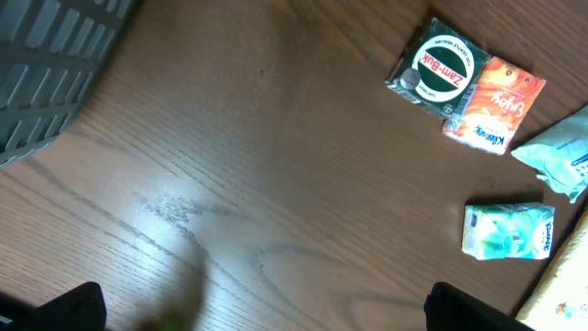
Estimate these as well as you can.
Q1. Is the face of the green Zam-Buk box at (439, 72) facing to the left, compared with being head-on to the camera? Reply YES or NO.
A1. NO

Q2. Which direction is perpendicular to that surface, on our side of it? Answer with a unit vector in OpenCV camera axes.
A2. x=0.12, y=0.19, z=-0.98

